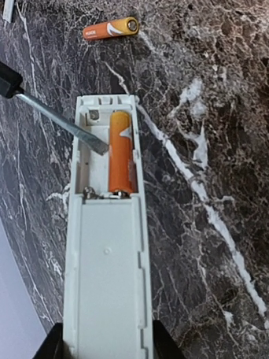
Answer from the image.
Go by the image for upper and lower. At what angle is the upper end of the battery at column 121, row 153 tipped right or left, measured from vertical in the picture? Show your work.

Ends: upper column 120, row 111; lower column 121, row 194
Result: 1 degree left

